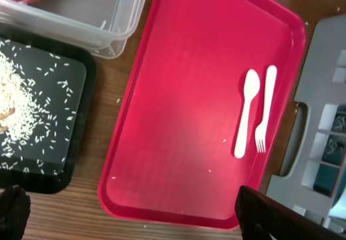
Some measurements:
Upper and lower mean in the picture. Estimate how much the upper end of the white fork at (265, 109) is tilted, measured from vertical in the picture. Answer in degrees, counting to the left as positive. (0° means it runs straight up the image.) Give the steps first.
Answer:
Ends: upper (273, 65); lower (258, 152)
Result: -10
